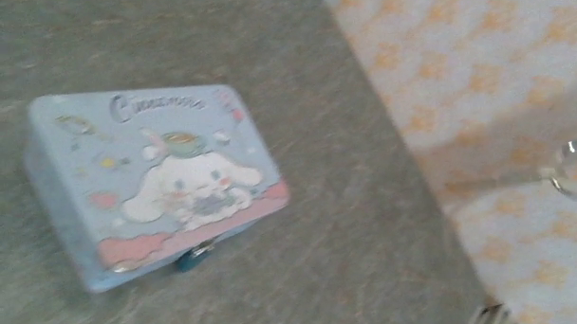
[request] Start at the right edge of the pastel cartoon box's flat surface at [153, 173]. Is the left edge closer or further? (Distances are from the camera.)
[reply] closer
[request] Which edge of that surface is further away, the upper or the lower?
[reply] upper
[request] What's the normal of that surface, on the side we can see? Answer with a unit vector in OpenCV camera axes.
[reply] (0.60, -0.46, -0.65)
